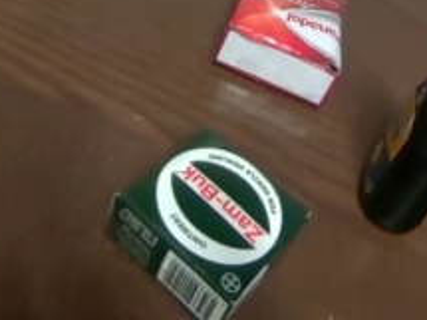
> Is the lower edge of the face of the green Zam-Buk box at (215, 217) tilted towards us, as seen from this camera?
yes
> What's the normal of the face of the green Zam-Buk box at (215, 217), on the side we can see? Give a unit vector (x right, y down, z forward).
x=0.29, y=-0.62, z=-0.73
